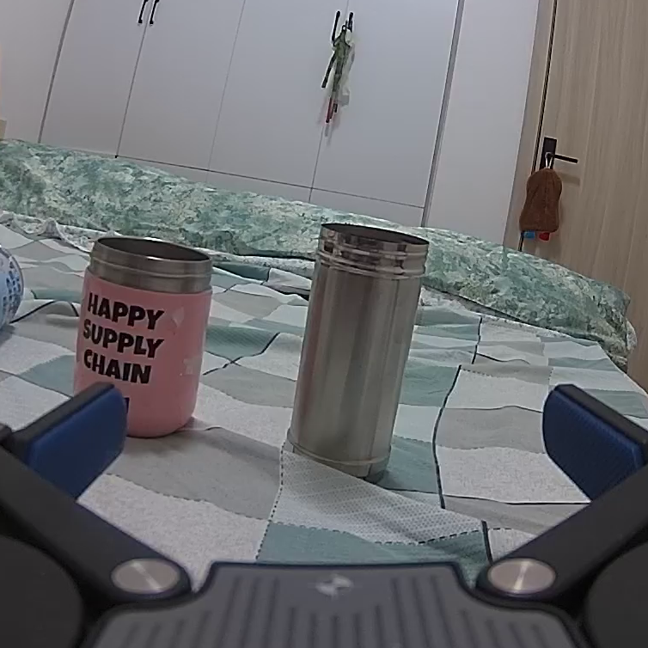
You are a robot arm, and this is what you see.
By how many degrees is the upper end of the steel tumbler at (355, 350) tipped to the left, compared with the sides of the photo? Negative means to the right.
-9
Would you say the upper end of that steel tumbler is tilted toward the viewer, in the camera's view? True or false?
True.
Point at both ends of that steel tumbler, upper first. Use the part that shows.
(374, 227) and (335, 473)
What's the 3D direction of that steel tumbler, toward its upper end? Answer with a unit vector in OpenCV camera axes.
[0.14, -0.97, -0.20]
